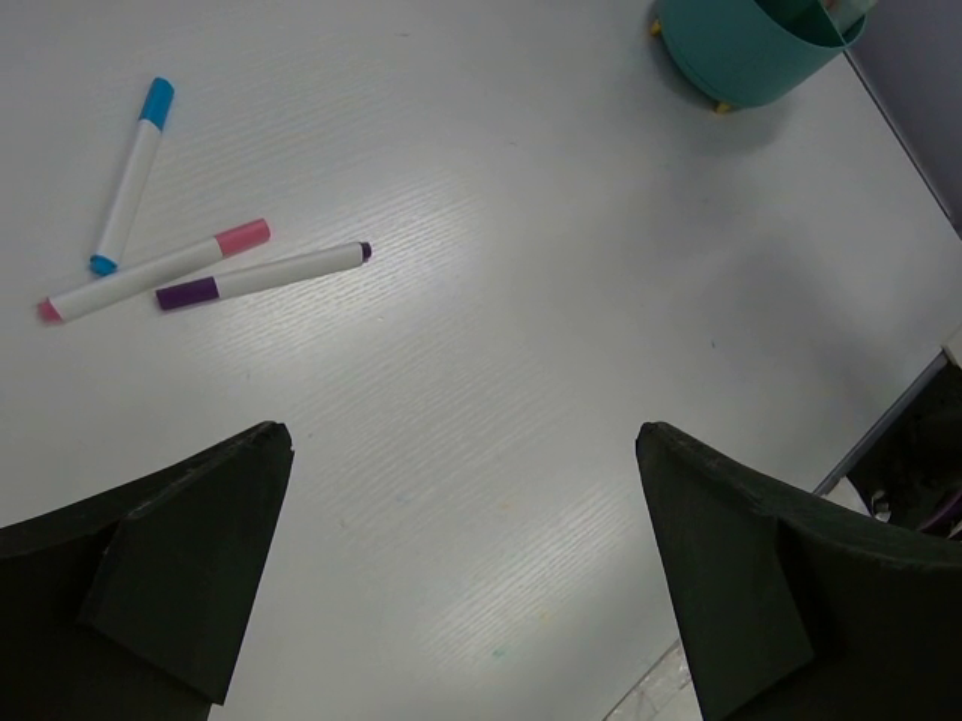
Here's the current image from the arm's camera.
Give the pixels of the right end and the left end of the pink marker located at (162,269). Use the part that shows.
(268,227) and (41,316)
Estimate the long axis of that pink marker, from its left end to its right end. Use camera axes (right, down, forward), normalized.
x=0.78, y=-0.46, z=0.43
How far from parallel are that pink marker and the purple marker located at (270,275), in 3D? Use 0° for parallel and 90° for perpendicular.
10 deg
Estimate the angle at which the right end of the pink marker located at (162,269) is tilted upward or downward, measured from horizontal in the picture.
upward by 22 deg
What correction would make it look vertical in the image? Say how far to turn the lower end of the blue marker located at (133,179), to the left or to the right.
turn it to the right by 18 deg
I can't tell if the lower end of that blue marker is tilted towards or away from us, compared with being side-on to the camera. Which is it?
towards us
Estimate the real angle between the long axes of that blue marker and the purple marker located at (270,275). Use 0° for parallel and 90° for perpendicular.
60 deg
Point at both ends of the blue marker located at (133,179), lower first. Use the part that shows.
(102,275) and (166,80)
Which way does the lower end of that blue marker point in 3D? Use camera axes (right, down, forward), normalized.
x=-0.12, y=0.95, z=-0.28
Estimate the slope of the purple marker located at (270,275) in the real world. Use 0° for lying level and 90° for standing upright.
1 deg
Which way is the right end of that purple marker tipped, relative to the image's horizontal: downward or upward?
upward
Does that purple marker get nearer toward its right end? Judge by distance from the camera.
no
